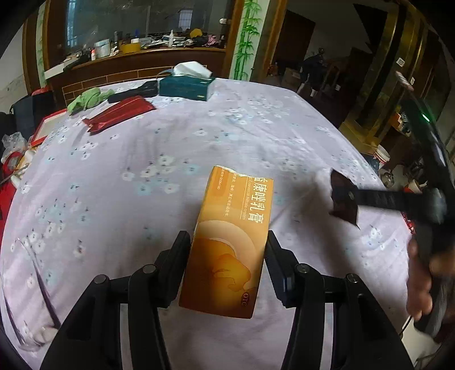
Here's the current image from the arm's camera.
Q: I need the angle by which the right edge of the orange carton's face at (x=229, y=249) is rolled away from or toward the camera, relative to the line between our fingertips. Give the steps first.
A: Normal (right, down, forward): (0.05, -0.50, -0.86)
Line between the fingertips: (1.00, 0.01, 0.02)
Result: Away from the camera by 2°.
